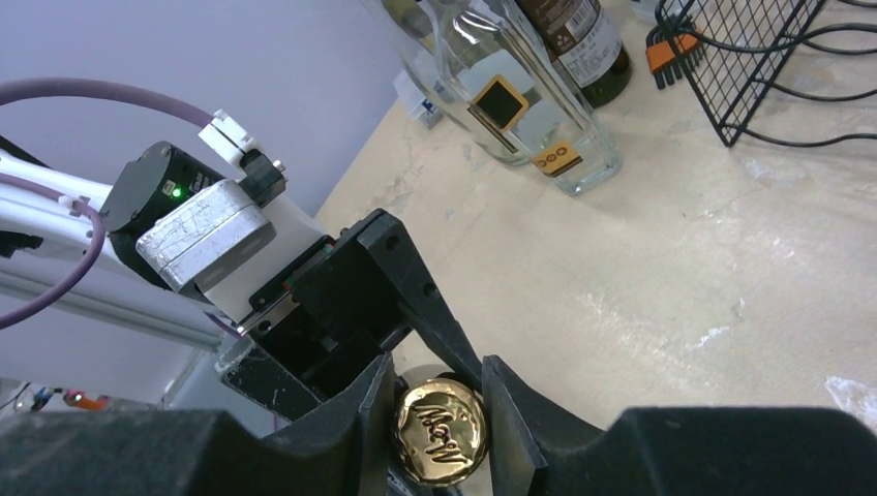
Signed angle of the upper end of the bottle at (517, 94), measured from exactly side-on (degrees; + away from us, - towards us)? -33
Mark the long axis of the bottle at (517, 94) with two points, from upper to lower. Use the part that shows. (424, 0) and (603, 182)
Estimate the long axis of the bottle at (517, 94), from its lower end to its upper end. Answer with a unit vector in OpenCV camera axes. (-0.71, -0.42, -0.57)
